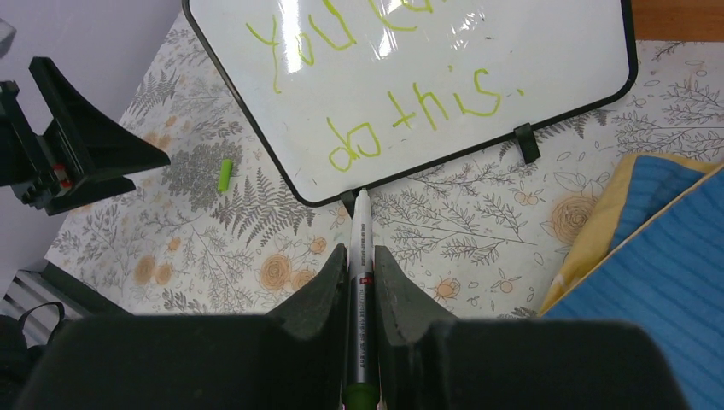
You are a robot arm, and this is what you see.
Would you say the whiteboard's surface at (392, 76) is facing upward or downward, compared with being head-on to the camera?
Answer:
down
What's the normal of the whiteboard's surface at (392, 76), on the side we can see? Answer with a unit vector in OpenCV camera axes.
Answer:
[-0.14, 0.50, -0.85]
